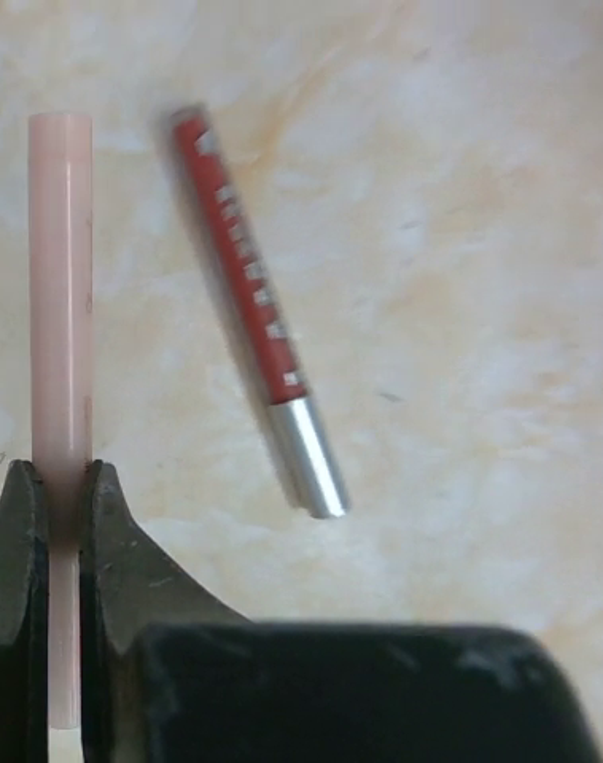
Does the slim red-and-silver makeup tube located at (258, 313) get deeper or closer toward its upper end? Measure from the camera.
closer

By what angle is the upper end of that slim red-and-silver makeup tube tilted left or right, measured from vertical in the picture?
left by 19°

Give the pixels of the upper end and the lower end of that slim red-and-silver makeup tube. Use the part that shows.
(186, 108) and (330, 518)

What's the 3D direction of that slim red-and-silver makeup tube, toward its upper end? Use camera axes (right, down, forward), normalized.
(-0.30, -0.92, -0.24)

